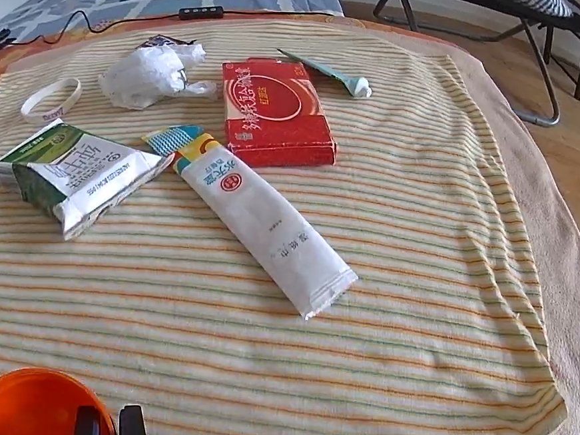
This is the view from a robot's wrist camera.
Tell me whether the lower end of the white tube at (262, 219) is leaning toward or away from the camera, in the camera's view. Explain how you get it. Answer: Ends: lower (332, 302); upper (185, 142)
Axis, upper to lower (right, down, forward): [0.61, 0.61, -0.50]
Result: Toward the camera
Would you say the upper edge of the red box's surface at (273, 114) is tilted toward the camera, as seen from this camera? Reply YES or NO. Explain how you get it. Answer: Normal (right, down, forward): [0.04, -0.66, -0.75]
Result: NO
